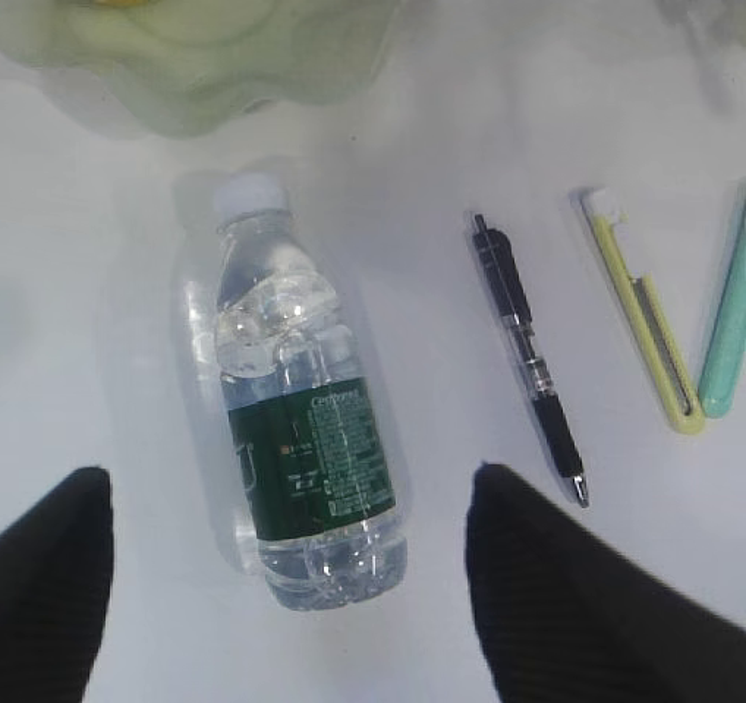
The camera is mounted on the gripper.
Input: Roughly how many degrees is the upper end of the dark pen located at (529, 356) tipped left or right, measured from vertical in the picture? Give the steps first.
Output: Ends: upper (480, 213); lower (582, 508)
Result: 19 deg left.
